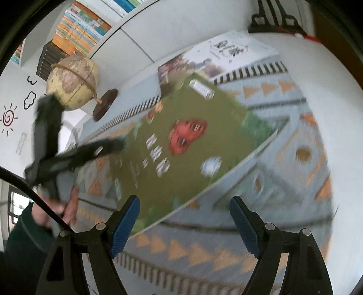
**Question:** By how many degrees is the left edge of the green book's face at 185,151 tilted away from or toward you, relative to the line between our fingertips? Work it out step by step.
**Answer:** Normal (right, down, forward): [-0.50, -0.38, -0.78]
Line between the fingertips: [1.00, 0.00, -0.01]
Result: away by 29 degrees

